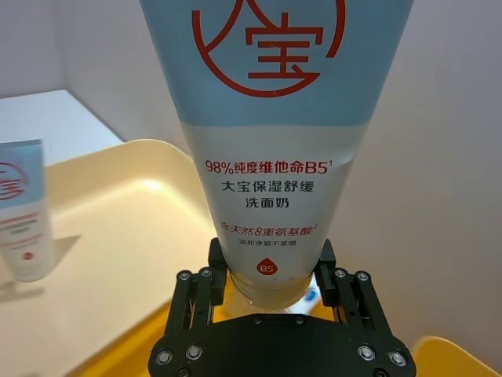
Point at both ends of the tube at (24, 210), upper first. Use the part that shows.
(18, 139) and (30, 281)
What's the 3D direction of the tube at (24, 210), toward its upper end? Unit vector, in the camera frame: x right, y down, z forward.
(0.27, -0.85, -0.46)
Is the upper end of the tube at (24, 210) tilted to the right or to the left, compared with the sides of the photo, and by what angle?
5° left
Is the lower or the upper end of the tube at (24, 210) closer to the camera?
upper
